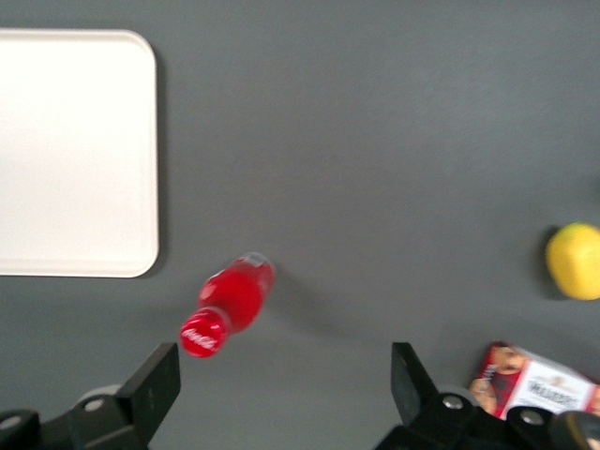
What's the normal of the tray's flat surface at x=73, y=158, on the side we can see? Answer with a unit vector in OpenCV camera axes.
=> (-0.01, 0.11, -0.99)
